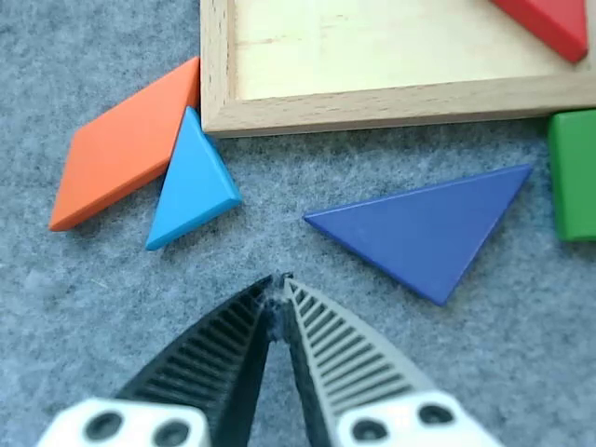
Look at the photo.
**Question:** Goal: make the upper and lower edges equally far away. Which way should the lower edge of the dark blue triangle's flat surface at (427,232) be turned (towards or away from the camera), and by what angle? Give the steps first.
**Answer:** Normal (right, down, forward): (-0.17, -0.07, -0.98)
Result: Turn it away from the camera by 3°

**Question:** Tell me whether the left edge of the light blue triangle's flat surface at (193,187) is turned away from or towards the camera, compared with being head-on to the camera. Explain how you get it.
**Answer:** Normal (right, down, forward): (-0.17, -0.06, -0.98)
Result: Away

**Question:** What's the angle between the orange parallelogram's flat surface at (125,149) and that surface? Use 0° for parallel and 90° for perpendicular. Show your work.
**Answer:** Normal (right, down, forward): (-0.18, -0.07, -0.98)
Other normal: (-0.17, -0.06, -0.98)
Result: 1°

